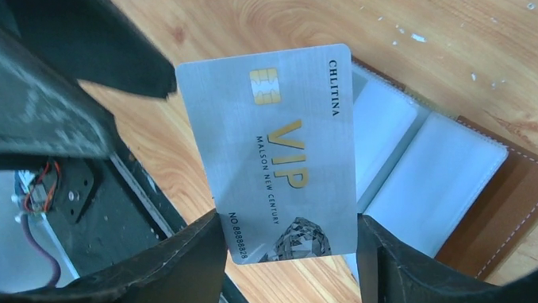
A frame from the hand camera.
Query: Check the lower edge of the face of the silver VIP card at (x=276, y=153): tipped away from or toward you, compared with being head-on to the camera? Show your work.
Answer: Normal (right, down, forward): x=-0.04, y=0.39, z=-0.92
Result: away
